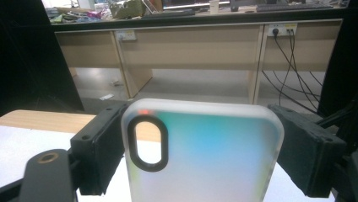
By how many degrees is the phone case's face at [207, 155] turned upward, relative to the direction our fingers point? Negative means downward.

-6

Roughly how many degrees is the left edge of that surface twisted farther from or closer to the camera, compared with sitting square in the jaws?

Farther by 2°.

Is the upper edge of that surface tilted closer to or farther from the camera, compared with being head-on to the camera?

Closer.

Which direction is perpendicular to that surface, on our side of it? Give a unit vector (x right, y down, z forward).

[-0.03, 0.39, -0.92]

